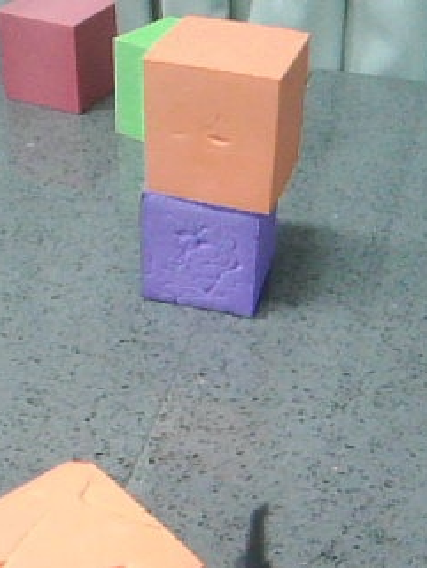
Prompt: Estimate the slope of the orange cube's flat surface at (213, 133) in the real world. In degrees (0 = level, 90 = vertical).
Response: 90°

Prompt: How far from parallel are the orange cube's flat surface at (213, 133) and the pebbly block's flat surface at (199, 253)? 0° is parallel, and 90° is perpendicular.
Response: 1°

